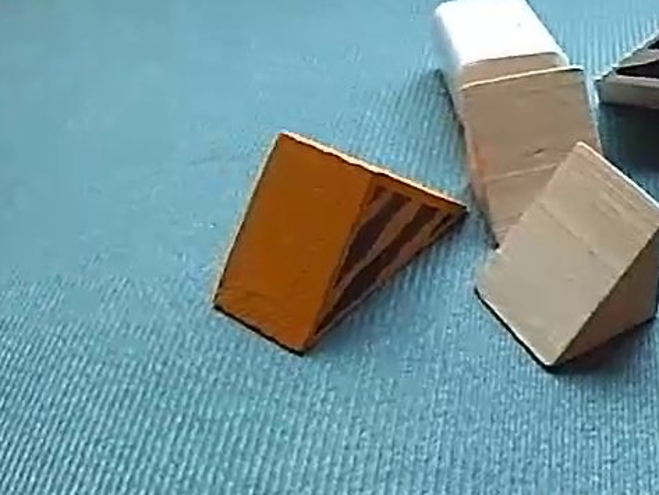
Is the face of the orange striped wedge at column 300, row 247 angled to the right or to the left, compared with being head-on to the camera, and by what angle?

Left by 36 degrees

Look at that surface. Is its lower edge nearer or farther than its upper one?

Nearer

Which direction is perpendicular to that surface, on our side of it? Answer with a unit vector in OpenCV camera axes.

[-0.56, -0.14, -0.82]

